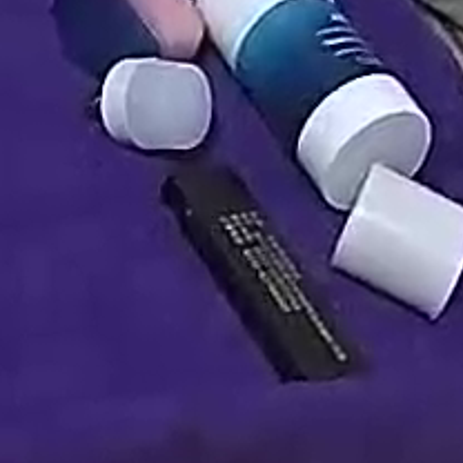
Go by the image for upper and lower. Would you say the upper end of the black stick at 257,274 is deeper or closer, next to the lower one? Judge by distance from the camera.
Deeper

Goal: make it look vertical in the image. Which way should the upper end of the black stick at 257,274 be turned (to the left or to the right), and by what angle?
Turn it to the right by 34°

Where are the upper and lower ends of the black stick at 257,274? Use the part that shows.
180,162 and 331,387

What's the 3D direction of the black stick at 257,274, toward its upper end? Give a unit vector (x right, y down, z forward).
[-0.50, -0.70, 0.51]

